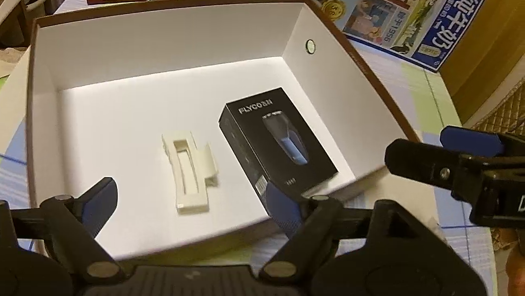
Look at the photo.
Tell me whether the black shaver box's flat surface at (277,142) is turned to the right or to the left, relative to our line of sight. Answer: to the right
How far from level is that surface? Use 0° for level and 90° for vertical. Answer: 1 deg
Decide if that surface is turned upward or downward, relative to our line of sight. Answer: upward
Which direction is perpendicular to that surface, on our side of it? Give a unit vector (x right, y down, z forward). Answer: x=0.29, y=-0.50, z=-0.82
